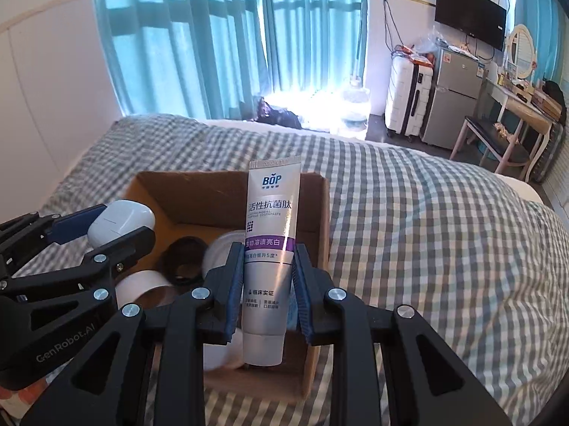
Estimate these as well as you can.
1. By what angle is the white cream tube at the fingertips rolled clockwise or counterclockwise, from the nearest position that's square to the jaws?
Clockwise by 4 degrees
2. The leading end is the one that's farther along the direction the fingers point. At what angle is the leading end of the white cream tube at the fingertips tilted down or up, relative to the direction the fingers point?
Up by 56 degrees
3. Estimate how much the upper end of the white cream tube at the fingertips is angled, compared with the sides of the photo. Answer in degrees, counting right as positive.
3
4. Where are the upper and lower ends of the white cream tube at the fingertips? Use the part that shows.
(273, 154) and (261, 365)
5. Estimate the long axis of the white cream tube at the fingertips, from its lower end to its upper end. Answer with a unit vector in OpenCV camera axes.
(0.04, -0.97, 0.23)
